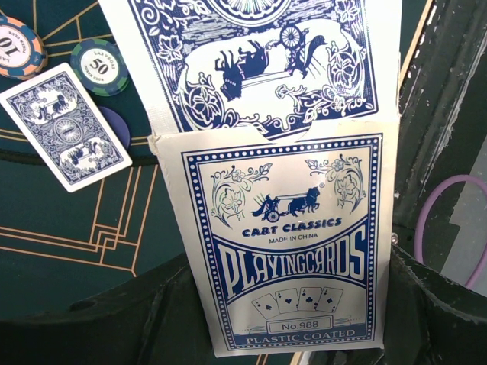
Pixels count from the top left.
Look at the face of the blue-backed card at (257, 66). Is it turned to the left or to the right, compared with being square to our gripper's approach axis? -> To the right.
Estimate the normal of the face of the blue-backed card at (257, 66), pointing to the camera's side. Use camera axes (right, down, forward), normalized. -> x=-0.02, y=0.34, z=-0.94
